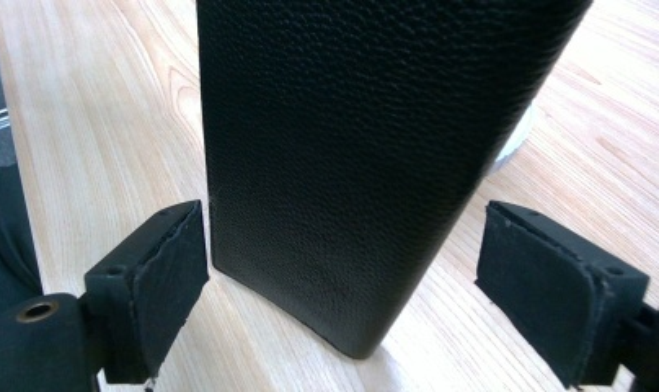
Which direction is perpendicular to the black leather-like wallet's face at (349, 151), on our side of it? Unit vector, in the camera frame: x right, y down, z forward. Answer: x=-0.47, y=0.50, z=-0.73
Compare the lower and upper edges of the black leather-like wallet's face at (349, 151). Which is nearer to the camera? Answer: upper
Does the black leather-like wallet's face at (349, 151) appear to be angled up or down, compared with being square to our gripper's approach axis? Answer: down
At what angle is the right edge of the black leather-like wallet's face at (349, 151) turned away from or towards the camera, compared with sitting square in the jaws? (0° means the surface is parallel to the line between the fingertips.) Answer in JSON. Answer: {"direction": "towards", "degrees": 31}
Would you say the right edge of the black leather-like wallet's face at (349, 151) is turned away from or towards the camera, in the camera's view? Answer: towards
